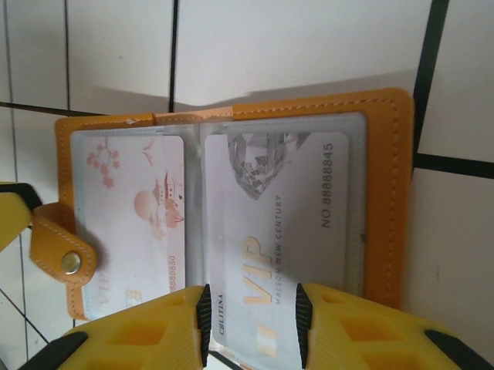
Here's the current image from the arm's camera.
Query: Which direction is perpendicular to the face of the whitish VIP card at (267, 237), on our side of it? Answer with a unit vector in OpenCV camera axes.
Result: x=-0.56, y=0.16, z=-0.81
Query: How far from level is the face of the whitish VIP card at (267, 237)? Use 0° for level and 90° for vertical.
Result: 3°
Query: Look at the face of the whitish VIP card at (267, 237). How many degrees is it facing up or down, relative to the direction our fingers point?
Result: 15° up
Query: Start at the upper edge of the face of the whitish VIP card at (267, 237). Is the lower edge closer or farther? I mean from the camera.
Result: farther
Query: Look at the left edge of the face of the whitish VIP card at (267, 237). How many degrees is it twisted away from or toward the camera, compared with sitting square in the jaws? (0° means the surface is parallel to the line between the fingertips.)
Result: 34° away
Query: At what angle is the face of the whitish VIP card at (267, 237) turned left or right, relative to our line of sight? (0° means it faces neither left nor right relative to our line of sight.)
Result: 32° left
